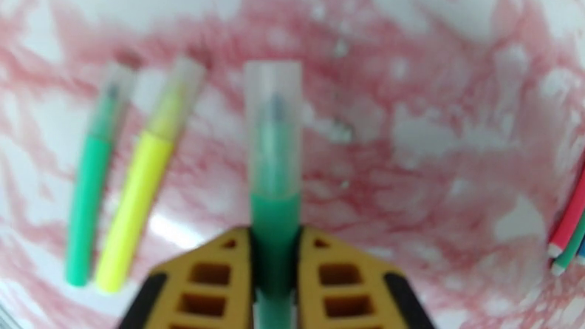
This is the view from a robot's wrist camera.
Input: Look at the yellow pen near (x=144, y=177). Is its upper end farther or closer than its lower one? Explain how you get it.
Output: Ends: upper (x=194, y=60); lower (x=107, y=292)
Axis, lower to upper (right, down, forward): (0.41, -0.91, -0.07)
Result: Closer
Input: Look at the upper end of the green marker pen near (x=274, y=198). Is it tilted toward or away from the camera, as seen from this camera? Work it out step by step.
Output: Ends: upper (x=272, y=61); lower (x=276, y=328)
Axis, lower to upper (right, down, forward): (-0.01, -0.97, -0.23)
Result: Toward
